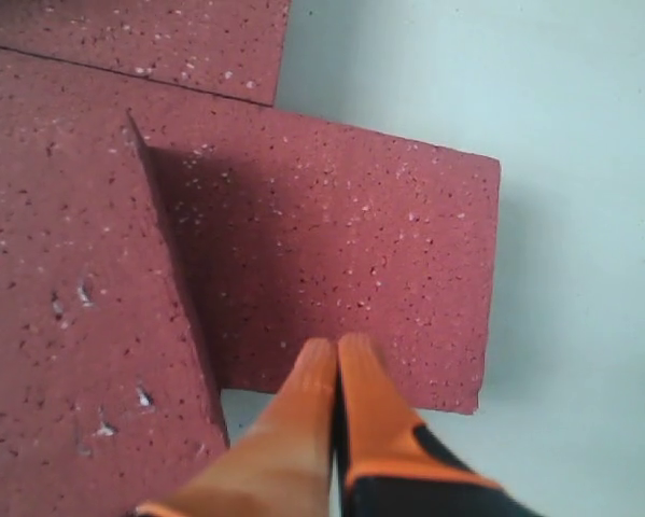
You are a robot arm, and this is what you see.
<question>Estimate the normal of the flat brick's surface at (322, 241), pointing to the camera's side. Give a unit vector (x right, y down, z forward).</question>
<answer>(0.19, -0.08, -0.98)</answer>
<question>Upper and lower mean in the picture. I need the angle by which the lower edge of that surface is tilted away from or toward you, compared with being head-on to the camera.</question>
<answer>Toward me by 6°</answer>
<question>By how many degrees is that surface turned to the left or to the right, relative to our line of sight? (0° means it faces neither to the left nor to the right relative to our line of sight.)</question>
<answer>To the right by 11°</answer>
